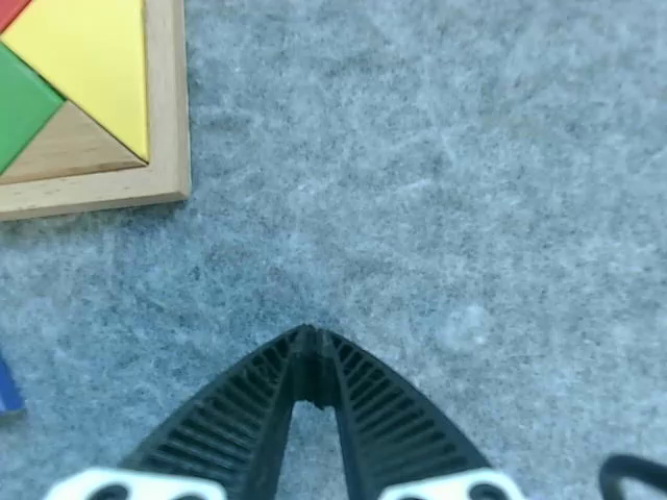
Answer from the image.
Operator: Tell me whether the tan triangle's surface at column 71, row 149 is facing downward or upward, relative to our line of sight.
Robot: upward
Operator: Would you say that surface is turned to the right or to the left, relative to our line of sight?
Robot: to the left
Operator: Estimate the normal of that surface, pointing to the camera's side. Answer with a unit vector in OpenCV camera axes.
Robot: [-0.10, -0.13, -0.99]
